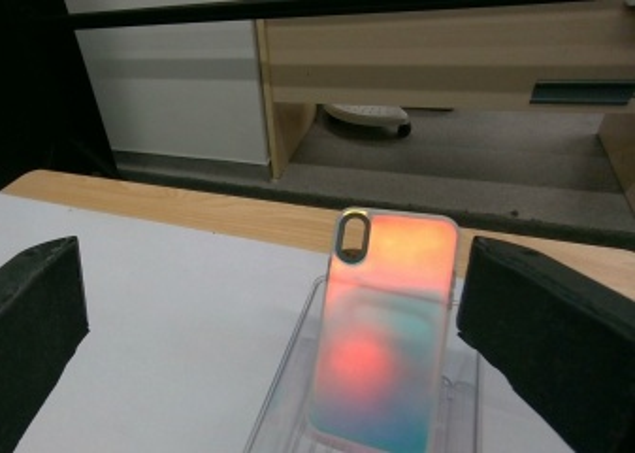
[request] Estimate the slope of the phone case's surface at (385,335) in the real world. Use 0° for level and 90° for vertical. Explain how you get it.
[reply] Normal (right, down, forward): x=-0.18, y=-0.13, z=-0.97
Up: x=-0.01, y=-0.79, z=-0.62
Result: 45°
